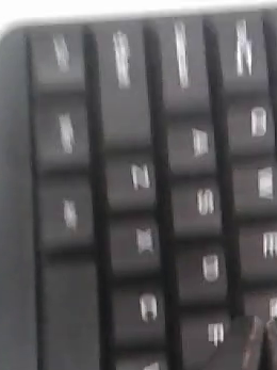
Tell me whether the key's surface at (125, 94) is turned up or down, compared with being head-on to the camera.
Up.

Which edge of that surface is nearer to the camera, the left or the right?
The right edge.

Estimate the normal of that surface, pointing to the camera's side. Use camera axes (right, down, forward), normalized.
x=-0.17, y=-0.26, z=-0.95

